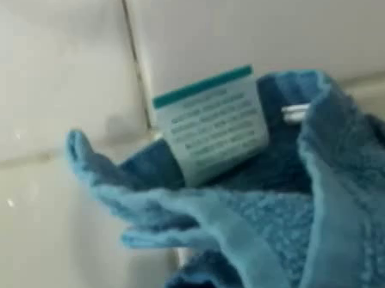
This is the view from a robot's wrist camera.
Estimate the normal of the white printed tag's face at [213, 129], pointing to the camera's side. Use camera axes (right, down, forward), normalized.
[0.11, -0.03, -0.99]
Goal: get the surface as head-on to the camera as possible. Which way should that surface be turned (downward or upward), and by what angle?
Turn it down by 3°
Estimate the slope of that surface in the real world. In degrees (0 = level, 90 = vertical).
10°
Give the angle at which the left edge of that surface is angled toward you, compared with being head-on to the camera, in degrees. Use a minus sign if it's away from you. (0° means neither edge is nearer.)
8
